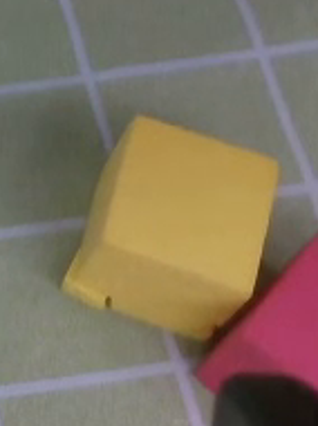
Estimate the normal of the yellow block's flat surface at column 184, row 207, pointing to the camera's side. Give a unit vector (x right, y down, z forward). (0.26, -0.39, -0.88)
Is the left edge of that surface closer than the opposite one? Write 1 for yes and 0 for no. 1
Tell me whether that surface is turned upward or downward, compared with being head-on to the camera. up
